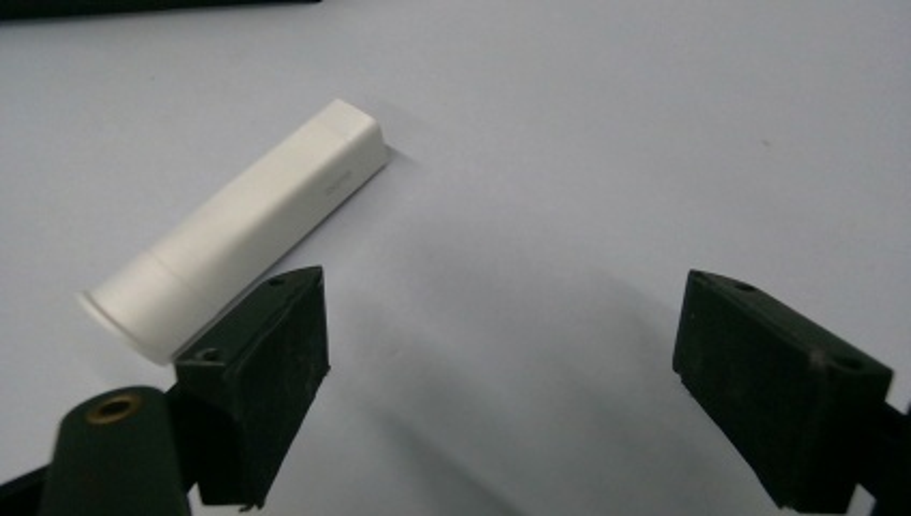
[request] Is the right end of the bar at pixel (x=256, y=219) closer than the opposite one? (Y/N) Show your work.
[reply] Ends: right (x=373, y=118); left (x=120, y=338)
Axis, left to right (right, down, forward): [0.60, -0.70, 0.38]
Result: N
